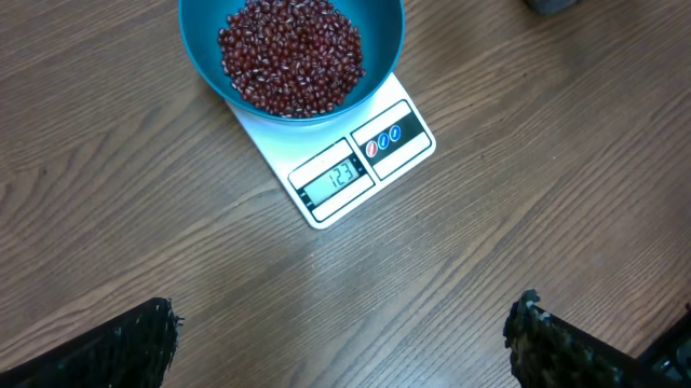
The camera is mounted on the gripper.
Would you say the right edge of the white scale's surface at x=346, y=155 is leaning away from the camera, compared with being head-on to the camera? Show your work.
Normal (right, down, forward): x=0.19, y=-0.02, z=-0.98
Result: yes

